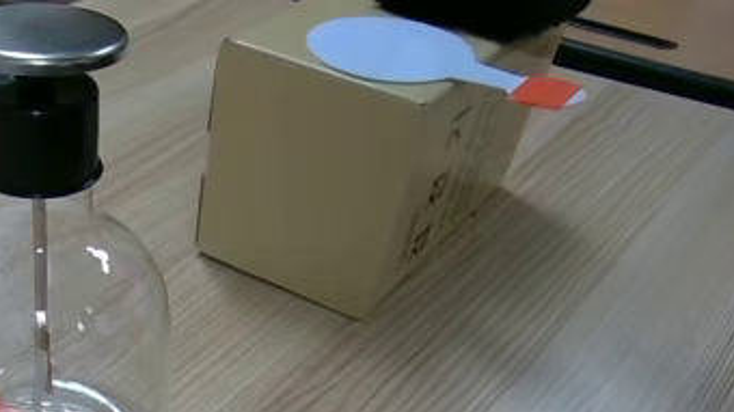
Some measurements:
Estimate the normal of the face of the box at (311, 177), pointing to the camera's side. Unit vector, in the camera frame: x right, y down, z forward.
(-0.40, 0.34, -0.85)
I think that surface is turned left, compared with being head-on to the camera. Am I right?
yes
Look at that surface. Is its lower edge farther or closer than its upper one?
farther
